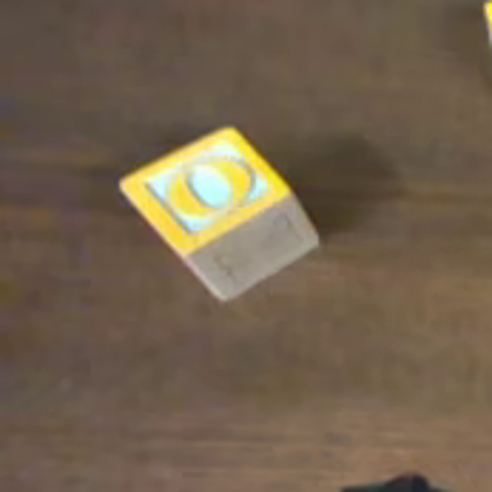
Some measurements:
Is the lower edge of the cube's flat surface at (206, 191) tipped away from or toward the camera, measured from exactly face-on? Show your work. Normal (right, down, forward): (-0.28, -0.48, -0.83)
Result: Toward.
